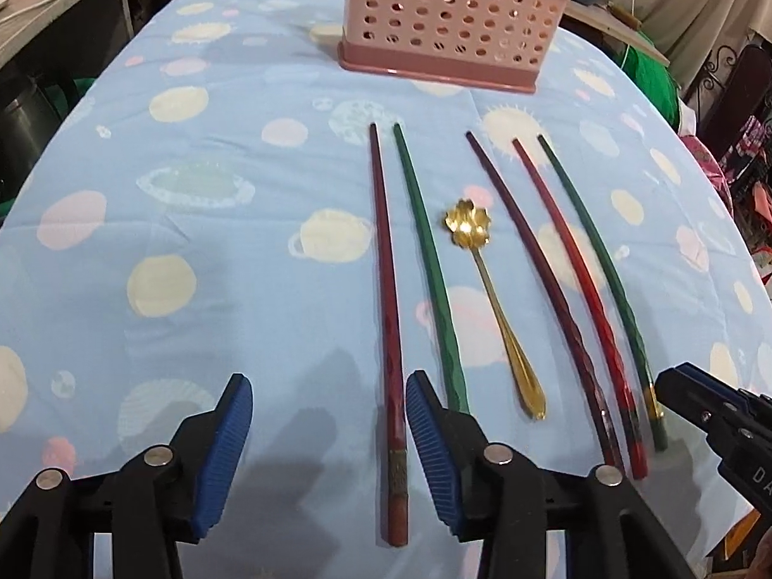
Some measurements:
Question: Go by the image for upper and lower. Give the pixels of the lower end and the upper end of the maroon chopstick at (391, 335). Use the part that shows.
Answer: (397, 546) and (372, 123)

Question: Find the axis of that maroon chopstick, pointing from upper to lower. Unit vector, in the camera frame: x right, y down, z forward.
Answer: (0.06, 0.87, -0.49)

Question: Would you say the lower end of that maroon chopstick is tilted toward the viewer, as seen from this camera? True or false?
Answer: True.

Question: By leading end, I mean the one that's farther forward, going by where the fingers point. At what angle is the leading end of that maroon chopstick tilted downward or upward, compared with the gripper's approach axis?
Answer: Up by 44 degrees.

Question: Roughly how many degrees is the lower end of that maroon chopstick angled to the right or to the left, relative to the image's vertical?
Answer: Right by 3 degrees.

